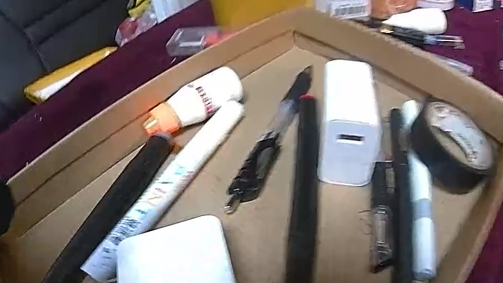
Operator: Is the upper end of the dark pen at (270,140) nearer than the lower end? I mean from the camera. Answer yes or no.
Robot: No
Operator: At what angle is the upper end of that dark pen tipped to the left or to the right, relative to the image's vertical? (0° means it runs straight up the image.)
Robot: 28 degrees right
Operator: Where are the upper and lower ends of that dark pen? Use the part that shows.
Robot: (310,65) and (229,214)
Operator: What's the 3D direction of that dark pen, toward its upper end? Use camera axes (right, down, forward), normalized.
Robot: (0.39, -0.66, 0.64)
